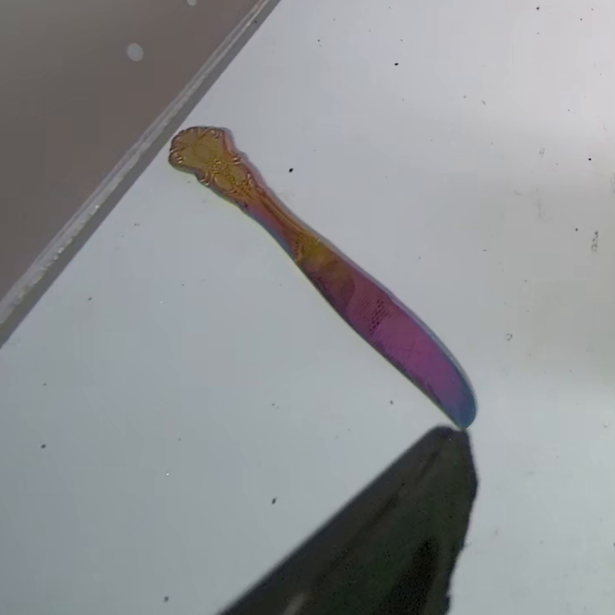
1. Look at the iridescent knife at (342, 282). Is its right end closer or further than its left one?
closer
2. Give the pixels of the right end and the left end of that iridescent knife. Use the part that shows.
(478, 413) and (183, 130)
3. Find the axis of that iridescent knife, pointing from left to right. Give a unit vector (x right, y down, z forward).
x=0.54, y=0.61, z=-0.57
